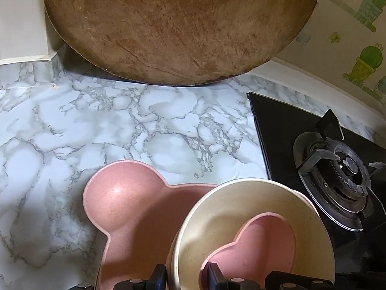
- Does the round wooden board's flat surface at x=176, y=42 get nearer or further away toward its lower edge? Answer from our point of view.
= Further away
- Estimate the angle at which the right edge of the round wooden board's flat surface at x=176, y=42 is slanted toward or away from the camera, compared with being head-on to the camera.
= 5 deg away from the camera
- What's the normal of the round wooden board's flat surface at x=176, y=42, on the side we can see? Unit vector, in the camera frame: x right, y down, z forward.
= (0.12, 0.78, -0.61)
